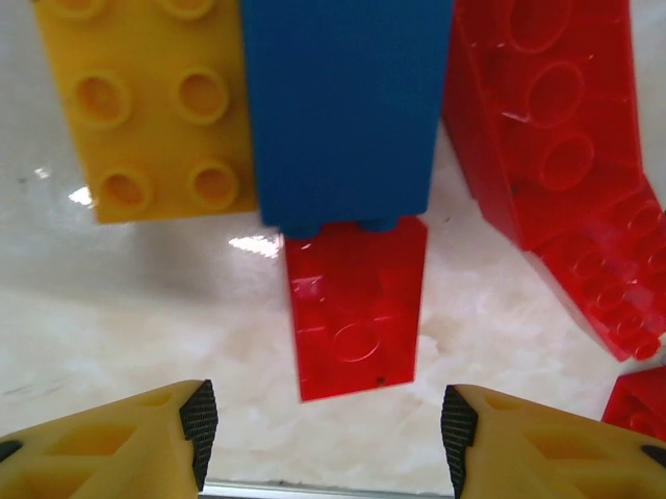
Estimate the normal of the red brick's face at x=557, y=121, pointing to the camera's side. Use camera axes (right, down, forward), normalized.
x=0.20, y=0.47, z=-0.86

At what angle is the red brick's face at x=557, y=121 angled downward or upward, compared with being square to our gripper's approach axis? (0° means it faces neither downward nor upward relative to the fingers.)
downward by 3 degrees

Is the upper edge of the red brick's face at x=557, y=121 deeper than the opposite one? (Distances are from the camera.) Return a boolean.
false

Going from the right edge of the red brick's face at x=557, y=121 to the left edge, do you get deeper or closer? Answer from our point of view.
closer

